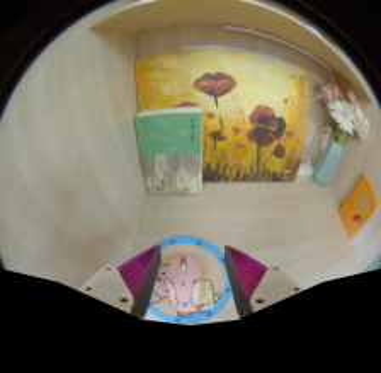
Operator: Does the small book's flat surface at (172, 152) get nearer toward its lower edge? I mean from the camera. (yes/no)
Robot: No
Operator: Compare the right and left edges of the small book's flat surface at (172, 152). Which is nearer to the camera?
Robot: Right
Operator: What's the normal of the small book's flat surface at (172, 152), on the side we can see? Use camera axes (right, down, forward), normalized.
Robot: (-0.09, 0.54, -0.84)
